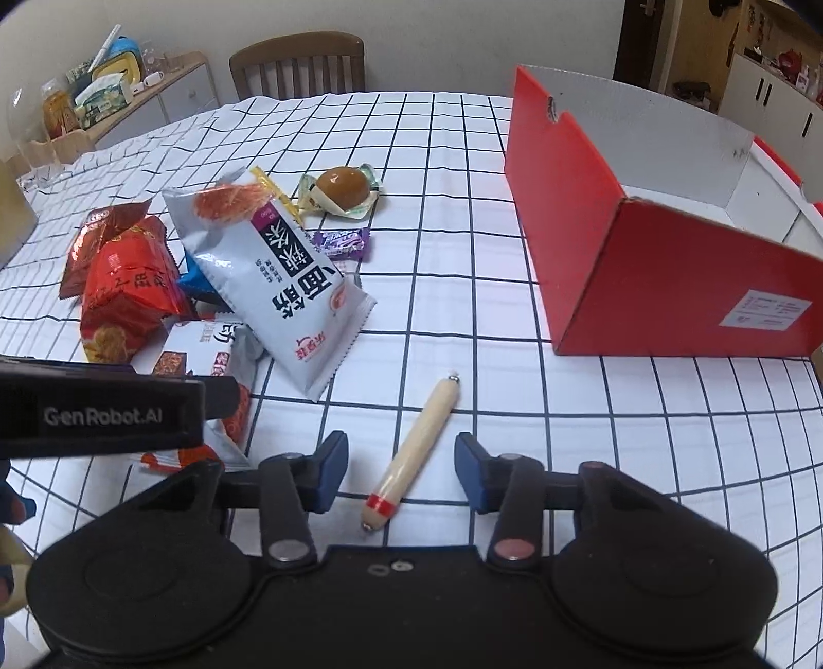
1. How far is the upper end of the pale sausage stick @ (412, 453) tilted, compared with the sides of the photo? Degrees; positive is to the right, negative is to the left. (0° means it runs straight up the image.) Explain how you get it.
Ends: upper (456, 373); lower (367, 530)
Result: 30
